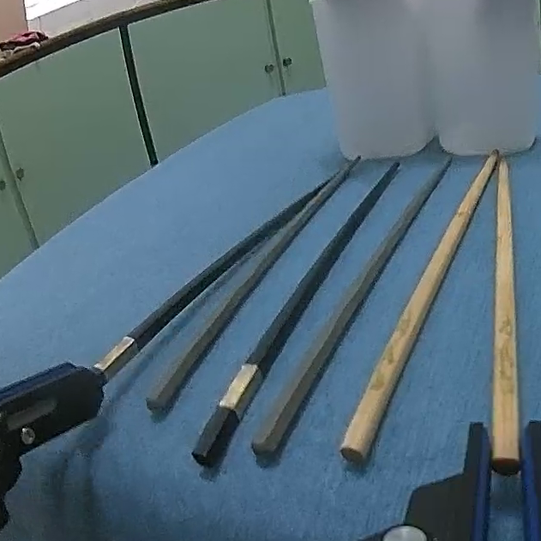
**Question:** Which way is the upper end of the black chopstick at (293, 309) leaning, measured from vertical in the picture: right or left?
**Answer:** right

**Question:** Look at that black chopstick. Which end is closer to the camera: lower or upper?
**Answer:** the lower end

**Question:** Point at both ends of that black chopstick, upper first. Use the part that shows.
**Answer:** (399, 162) and (200, 463)

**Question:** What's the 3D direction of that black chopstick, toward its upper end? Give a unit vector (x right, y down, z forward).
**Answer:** x=0.43, y=-0.51, z=0.75

